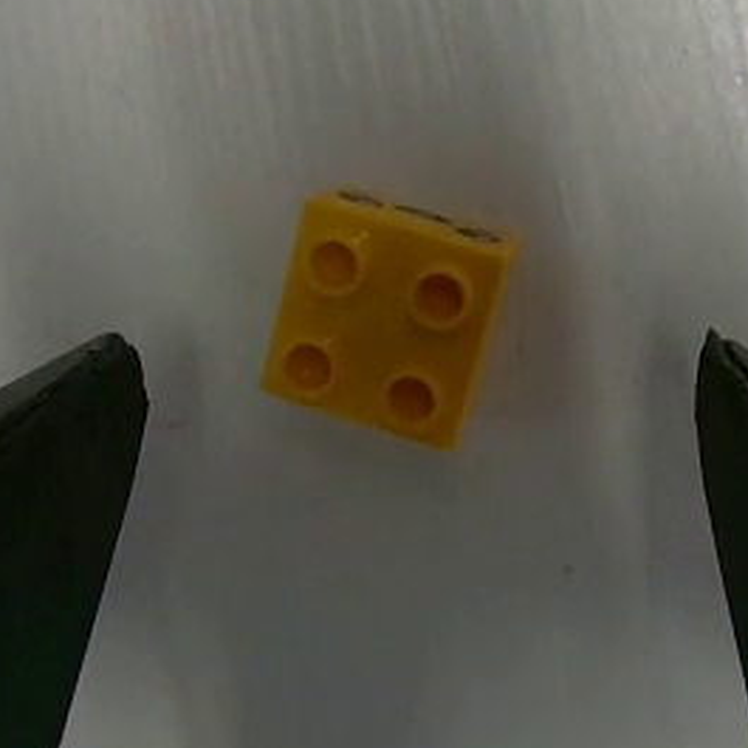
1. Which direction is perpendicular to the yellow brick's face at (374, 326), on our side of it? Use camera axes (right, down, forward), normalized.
x=-0.22, y=0.26, z=-0.94
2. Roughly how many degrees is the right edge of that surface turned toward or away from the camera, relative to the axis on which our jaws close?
Toward by 8 degrees
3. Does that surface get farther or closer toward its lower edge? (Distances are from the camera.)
Farther
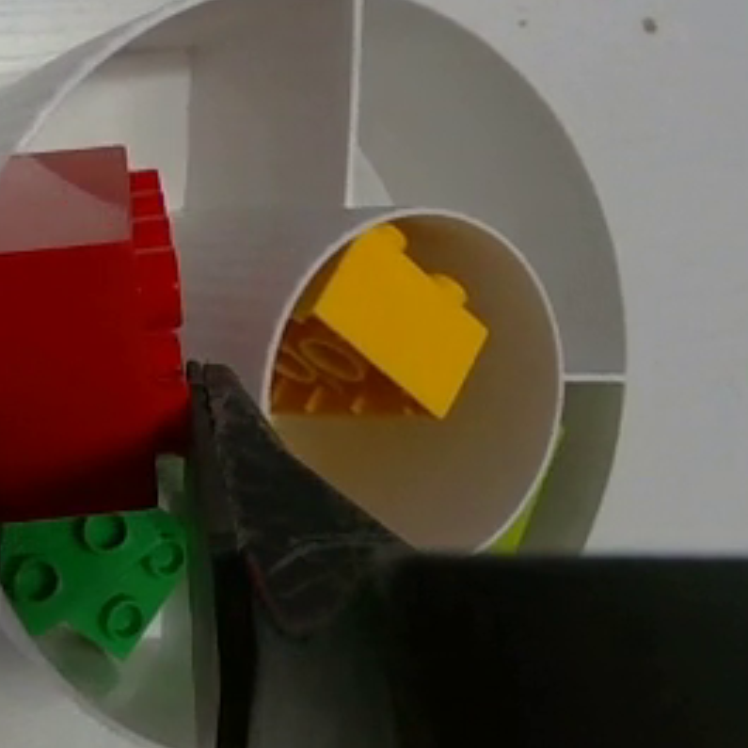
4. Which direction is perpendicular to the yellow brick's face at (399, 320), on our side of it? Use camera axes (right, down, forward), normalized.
x=0.57, y=0.03, z=-0.82
